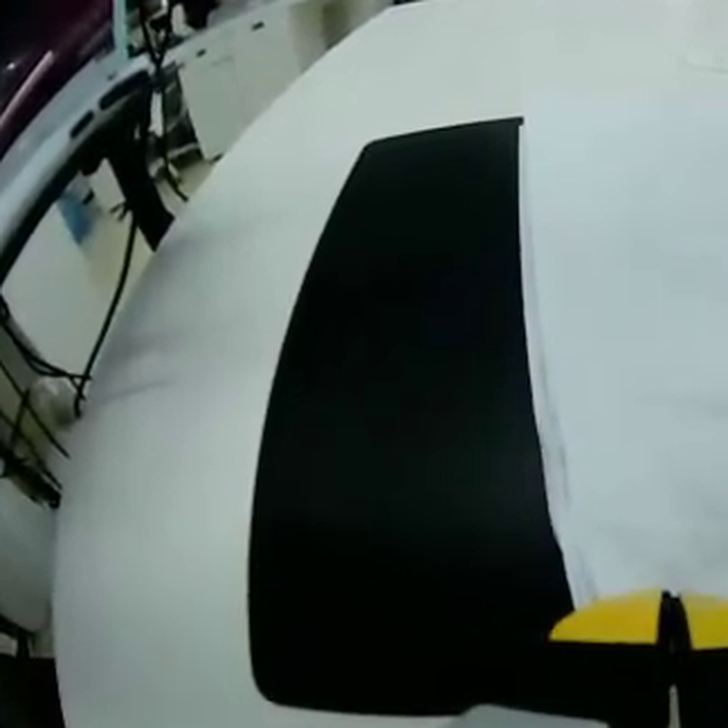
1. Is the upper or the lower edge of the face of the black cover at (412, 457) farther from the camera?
the upper edge
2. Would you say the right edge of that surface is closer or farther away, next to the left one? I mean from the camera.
closer
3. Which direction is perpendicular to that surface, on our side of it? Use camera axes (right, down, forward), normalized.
x=-0.38, y=-0.59, z=-0.71
